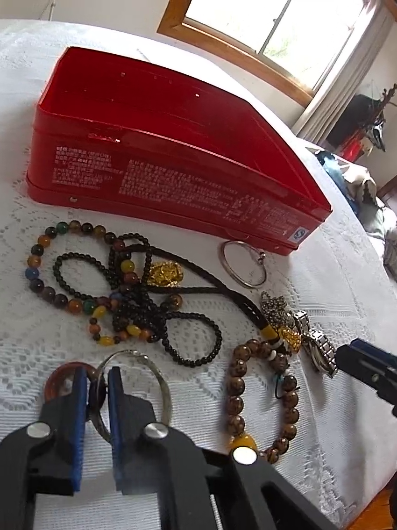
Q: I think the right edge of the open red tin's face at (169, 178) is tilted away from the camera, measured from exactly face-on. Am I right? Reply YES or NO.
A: YES
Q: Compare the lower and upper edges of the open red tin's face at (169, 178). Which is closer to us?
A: upper
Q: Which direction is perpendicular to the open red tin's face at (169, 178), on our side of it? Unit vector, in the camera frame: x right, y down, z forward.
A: (0.19, 0.80, -0.57)
